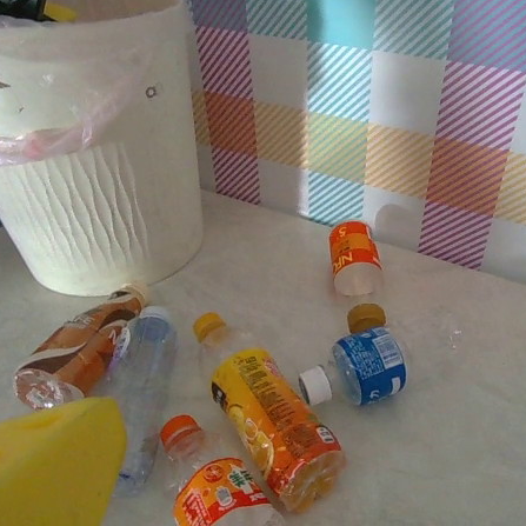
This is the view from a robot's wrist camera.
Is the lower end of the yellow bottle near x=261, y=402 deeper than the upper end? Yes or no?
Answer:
No
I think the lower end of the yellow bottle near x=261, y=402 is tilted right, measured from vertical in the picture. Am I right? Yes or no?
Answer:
Yes
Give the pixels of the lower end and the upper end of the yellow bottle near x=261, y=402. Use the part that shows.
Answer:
x=322, y=497 and x=204, y=314
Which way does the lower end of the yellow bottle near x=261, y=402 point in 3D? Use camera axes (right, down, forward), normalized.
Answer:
(0.44, 0.48, -0.76)
